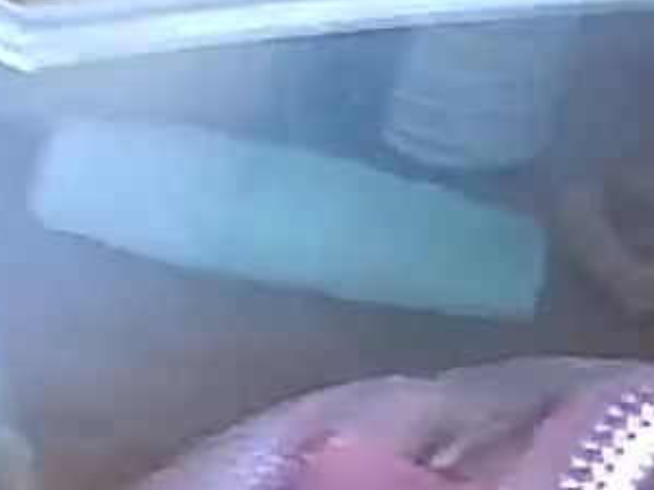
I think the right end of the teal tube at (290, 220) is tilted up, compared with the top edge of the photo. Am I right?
Nope.
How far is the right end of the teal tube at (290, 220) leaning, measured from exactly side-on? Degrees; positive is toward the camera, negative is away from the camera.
-41
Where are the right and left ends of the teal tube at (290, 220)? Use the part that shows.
(548, 278) and (31, 170)
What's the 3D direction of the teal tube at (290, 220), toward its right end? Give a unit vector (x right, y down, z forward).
x=0.75, y=0.15, z=0.65
